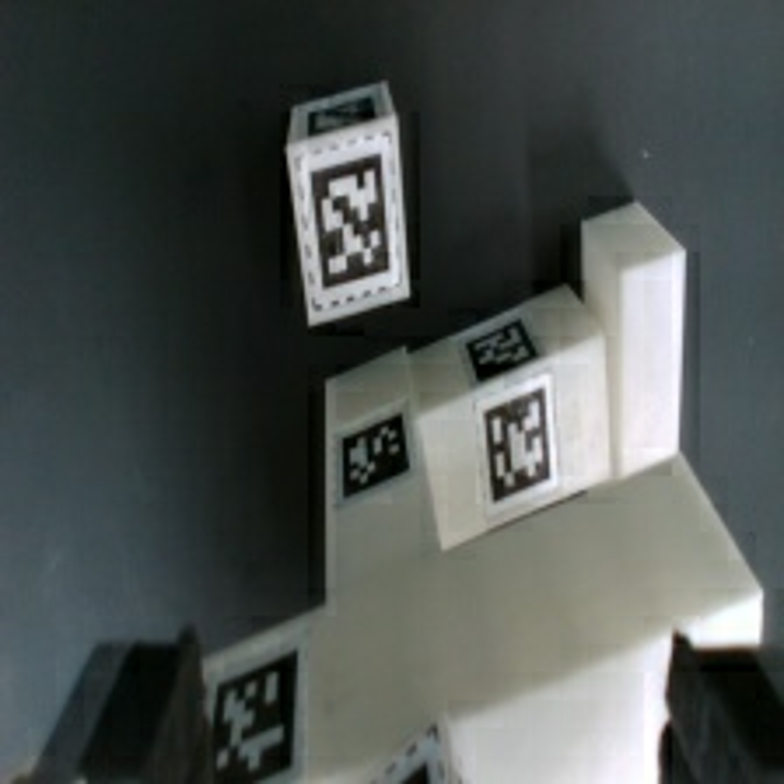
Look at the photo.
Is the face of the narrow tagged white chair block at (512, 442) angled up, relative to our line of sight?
No.
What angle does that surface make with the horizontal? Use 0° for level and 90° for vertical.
4°.
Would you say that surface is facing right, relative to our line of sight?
Yes.
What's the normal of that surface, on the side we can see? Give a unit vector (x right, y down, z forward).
x=0.12, y=0.39, z=-0.91
